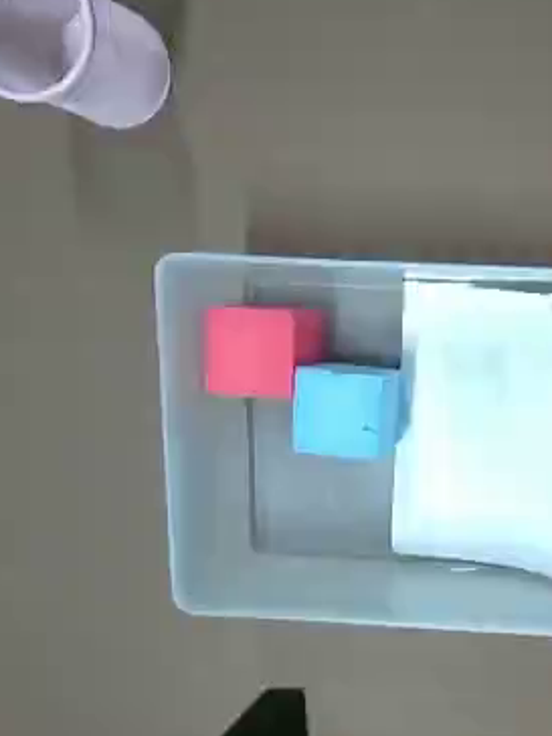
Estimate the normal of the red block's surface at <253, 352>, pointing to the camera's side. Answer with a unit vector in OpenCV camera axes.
[-0.37, 0.09, -0.92]
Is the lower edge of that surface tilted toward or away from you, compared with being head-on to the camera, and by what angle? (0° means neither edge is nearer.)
5° away from me
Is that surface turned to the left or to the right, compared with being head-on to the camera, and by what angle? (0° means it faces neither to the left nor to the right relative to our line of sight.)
23° to the left
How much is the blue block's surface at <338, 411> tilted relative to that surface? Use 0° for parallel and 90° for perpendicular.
2°
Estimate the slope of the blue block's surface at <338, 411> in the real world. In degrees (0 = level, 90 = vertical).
2°
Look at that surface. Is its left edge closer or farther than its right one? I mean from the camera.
Farther
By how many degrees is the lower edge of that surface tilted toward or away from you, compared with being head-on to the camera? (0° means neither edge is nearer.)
7° away from me
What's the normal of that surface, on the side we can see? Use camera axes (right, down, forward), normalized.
[-0.36, 0.07, -0.93]
